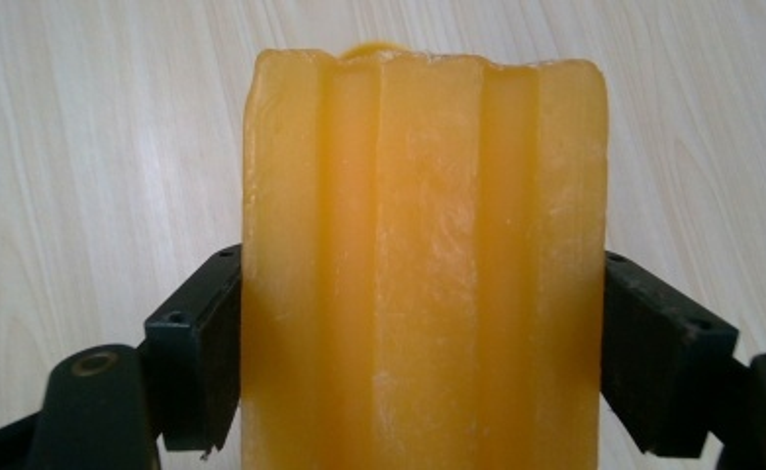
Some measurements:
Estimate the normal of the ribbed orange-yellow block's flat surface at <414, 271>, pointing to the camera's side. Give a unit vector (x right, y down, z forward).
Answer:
[0.00, 0.00, -1.00]
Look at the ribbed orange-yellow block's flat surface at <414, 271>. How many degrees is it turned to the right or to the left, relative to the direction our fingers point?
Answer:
2° left
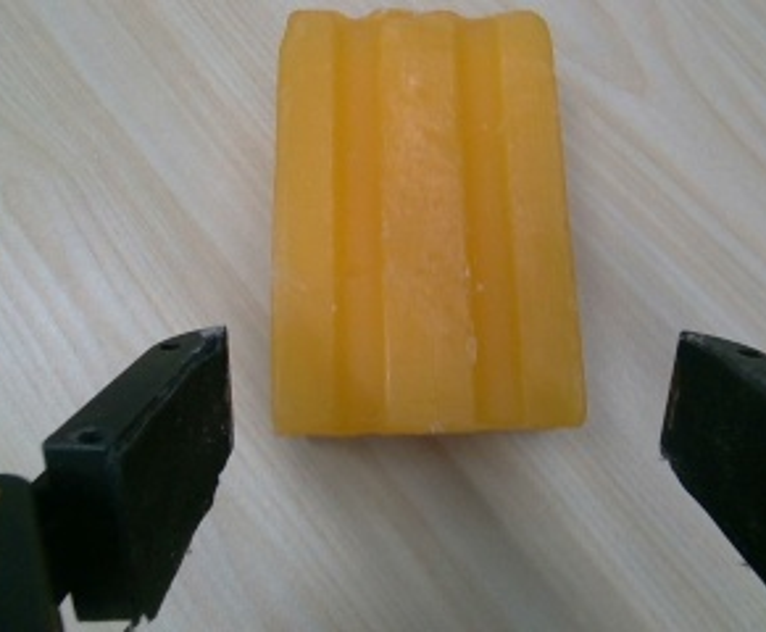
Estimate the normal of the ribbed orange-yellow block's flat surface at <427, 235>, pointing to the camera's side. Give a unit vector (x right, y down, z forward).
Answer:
[0.00, -0.20, -0.98]
